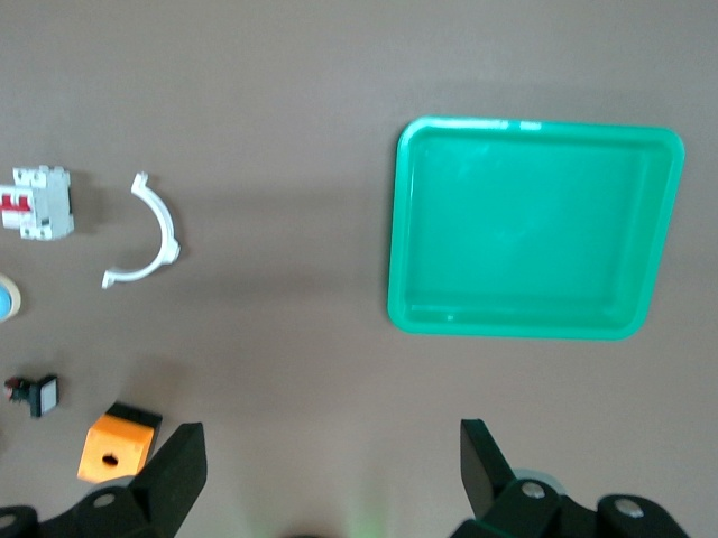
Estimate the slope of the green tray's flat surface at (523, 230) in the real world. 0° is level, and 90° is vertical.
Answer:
0°.
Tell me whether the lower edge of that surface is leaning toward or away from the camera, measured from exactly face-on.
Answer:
Away from the camera.
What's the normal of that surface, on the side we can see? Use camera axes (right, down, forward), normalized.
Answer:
[0.00, 0.28, -0.96]
